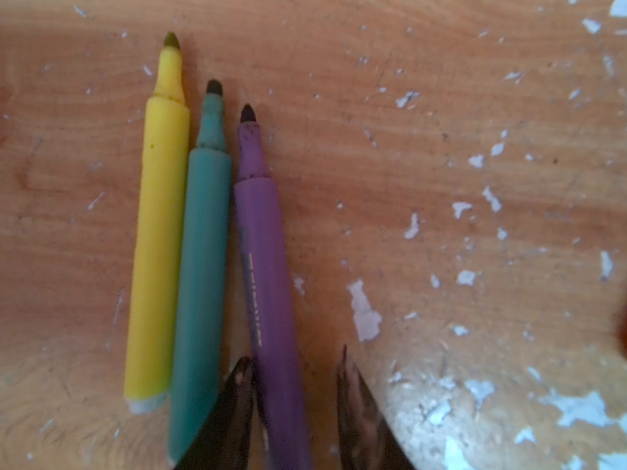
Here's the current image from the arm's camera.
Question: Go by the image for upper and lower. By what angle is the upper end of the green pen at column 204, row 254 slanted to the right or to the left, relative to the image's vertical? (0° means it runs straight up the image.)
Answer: 3° right.

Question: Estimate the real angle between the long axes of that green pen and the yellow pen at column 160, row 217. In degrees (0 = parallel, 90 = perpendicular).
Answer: 1°.

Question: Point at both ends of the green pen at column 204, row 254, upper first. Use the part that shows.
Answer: column 214, row 80 and column 192, row 462

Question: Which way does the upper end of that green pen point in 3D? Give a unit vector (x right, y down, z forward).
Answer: (0.04, -1.00, -0.01)

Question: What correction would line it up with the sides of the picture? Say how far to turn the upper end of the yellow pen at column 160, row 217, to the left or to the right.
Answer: Turn it 4° left.

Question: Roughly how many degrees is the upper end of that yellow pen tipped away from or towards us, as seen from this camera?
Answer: 4° away.

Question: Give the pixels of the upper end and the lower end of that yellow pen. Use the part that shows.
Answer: column 172, row 32 and column 149, row 412

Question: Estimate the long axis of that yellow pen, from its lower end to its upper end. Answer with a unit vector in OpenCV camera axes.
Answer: (0.02, -1.00, 0.01)

